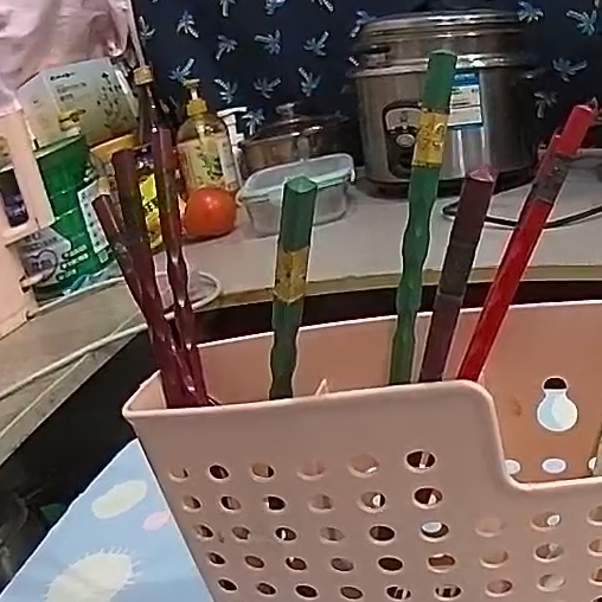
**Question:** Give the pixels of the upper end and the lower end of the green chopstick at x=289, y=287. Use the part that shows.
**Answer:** x=302, y=177 and x=280, y=398

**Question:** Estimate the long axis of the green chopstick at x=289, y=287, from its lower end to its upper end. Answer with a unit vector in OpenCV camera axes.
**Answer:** (0.06, -0.76, -0.65)

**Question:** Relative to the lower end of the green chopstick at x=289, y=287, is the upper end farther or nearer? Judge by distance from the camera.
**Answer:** Nearer

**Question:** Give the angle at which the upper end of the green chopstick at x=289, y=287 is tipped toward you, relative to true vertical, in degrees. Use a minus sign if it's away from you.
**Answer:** 25

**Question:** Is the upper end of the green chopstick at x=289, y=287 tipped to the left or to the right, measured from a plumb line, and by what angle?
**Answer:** 16° to the right

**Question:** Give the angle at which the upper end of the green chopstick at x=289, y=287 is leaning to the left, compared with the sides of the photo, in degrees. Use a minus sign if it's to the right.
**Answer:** -6

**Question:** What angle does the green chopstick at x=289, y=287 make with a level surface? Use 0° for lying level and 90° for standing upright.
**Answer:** 61°

